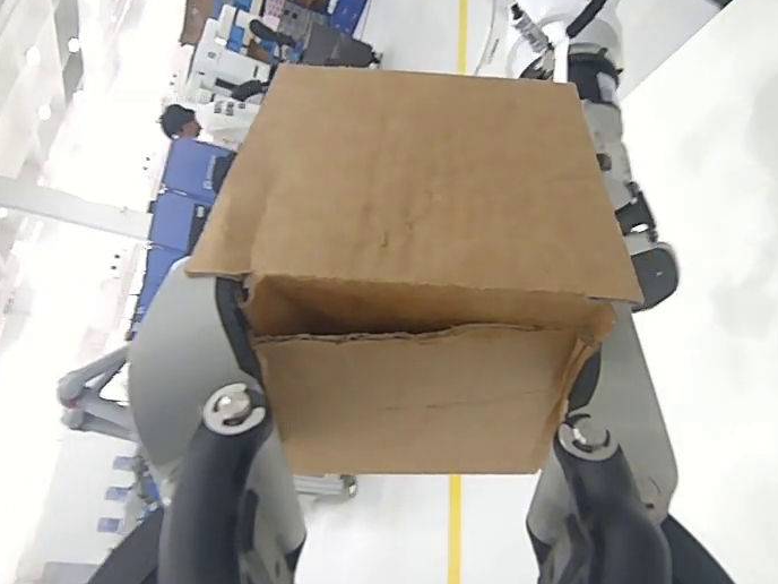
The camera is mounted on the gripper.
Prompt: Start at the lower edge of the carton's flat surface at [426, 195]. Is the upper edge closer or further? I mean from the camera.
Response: further

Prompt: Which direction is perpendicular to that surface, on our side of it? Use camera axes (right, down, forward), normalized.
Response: [-0.01, -0.66, -0.75]

